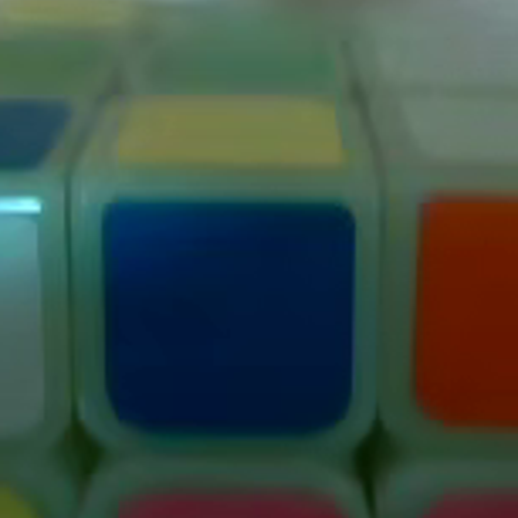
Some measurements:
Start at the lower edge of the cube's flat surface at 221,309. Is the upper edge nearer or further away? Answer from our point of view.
nearer

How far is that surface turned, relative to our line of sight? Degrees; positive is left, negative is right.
2

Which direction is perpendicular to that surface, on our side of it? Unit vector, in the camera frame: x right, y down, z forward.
x=0.00, y=0.42, z=-0.91

